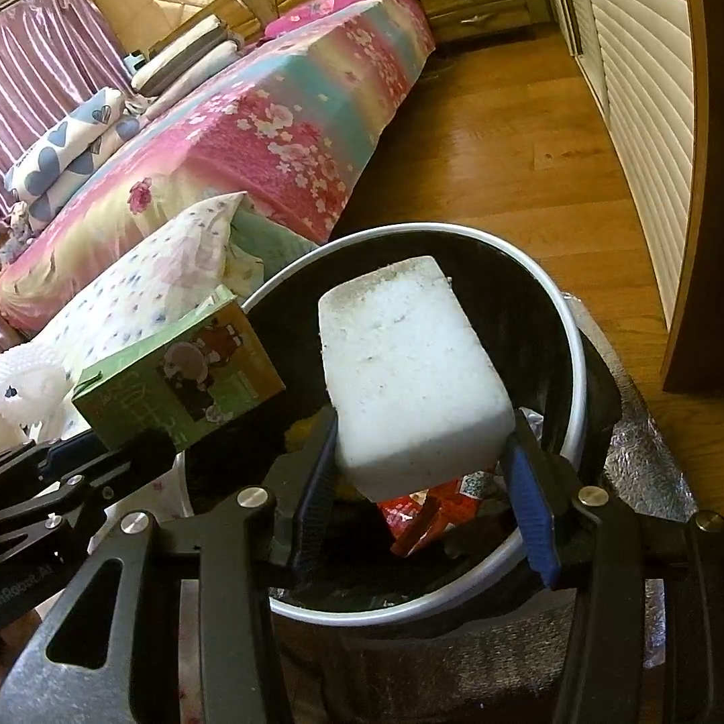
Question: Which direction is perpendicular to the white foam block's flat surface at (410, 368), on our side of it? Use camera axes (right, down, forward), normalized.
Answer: (-0.29, -0.64, -0.71)

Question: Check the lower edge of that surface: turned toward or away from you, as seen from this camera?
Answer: Toward.

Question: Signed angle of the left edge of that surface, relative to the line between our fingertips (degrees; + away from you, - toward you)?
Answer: 12

